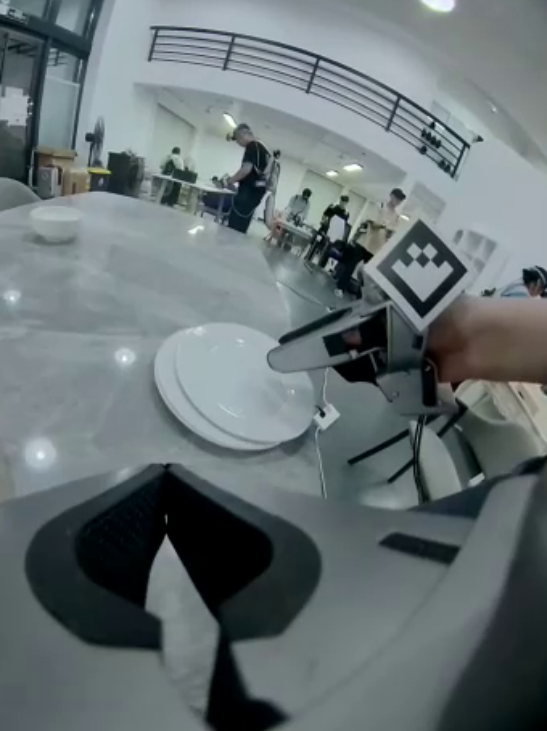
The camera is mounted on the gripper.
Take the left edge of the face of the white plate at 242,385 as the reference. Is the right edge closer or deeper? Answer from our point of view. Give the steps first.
Normal (right, down, forward): [0.52, -0.64, -0.57]
Result: Deeper
